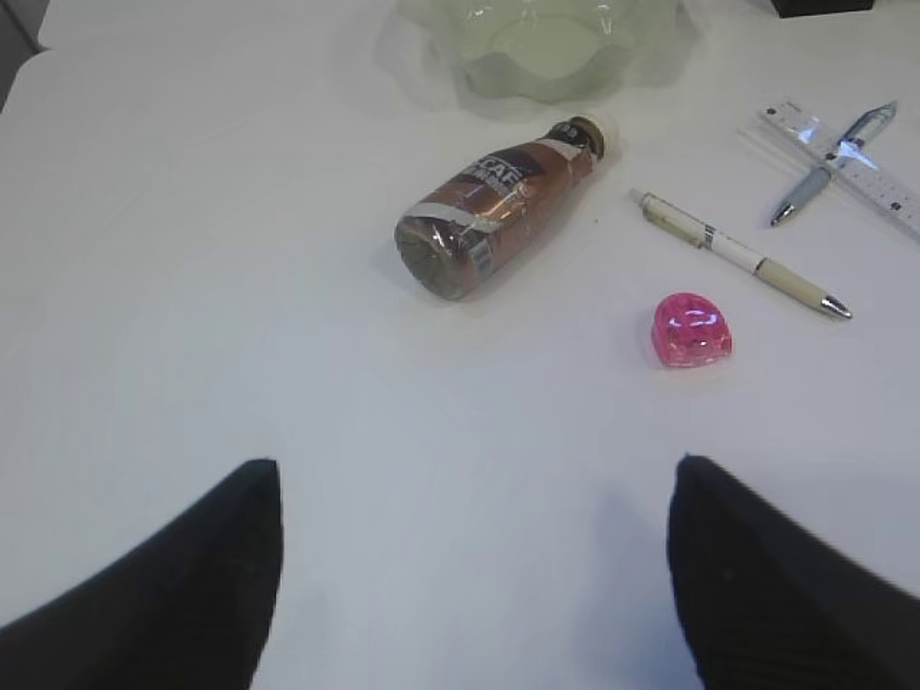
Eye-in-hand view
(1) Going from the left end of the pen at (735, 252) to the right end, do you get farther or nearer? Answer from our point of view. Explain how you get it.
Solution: Ends: right (851, 316); left (629, 194)
Axis, left to right (right, down, forward): [0.69, 0.55, -0.47]
Result: nearer
